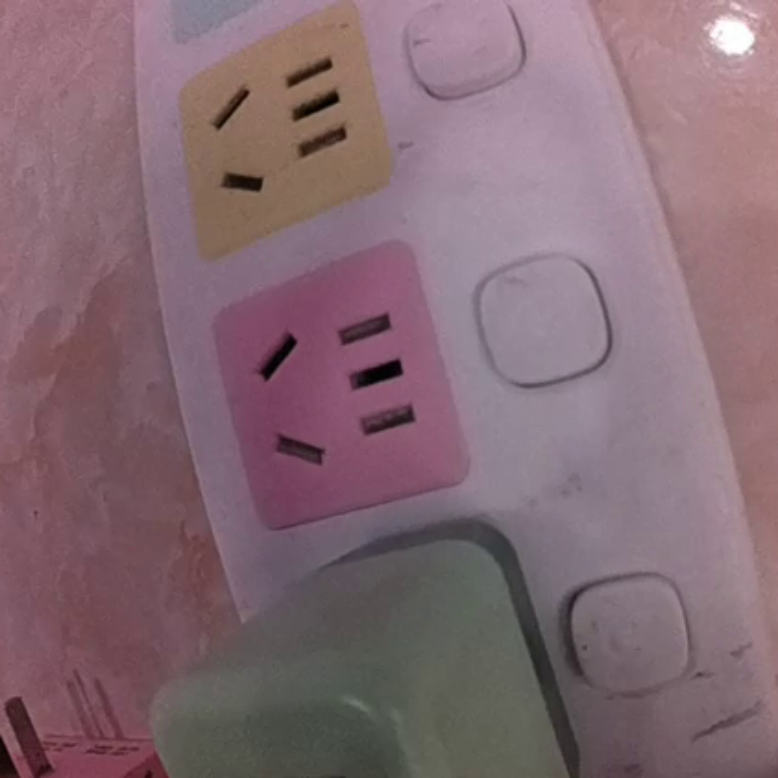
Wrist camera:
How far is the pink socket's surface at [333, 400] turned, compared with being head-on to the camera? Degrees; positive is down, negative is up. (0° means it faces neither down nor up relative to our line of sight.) 1
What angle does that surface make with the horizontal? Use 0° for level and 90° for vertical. 1 degree
